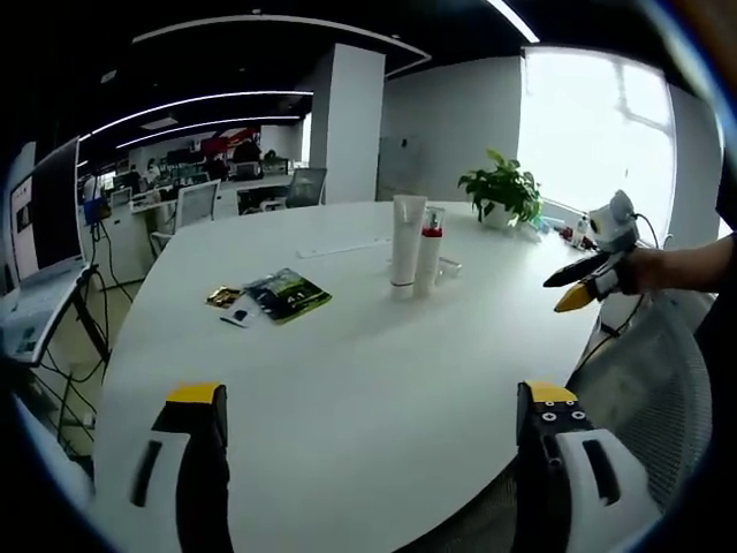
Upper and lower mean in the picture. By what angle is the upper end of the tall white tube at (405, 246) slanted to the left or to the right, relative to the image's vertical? To the right by 5 degrees
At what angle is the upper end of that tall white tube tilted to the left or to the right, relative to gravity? To the left by 1 degree
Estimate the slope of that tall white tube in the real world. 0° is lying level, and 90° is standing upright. 88 degrees
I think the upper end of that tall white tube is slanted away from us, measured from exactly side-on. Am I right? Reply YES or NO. NO
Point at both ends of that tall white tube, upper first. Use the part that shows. (409, 195) and (399, 297)
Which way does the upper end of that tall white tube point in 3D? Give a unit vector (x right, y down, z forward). (0.03, -0.90, -0.44)
